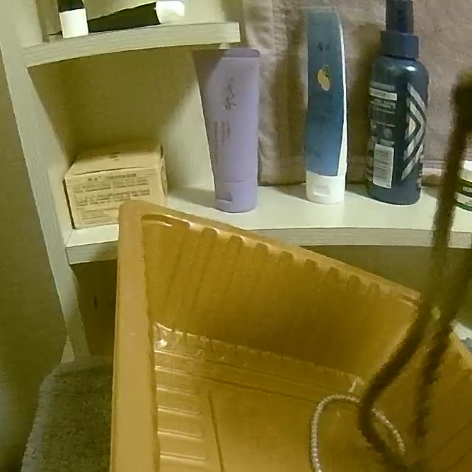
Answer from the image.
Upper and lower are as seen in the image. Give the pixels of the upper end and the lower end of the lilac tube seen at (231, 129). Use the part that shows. (225, 46) and (235, 213)
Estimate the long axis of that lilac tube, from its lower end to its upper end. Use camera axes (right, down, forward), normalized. (-0.03, -0.94, -0.33)
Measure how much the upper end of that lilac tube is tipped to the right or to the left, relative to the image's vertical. To the left by 4°.
